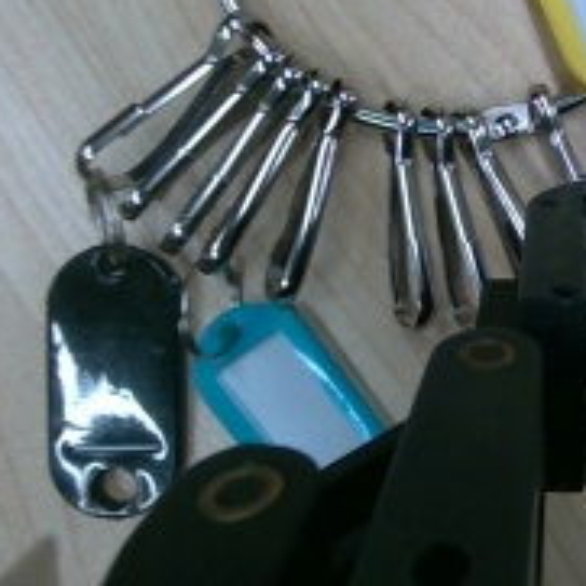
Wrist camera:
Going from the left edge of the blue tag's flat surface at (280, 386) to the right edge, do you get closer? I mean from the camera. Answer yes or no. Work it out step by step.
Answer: Normal (right, down, forward): (-0.35, 0.11, -0.93)
Result: Yes.
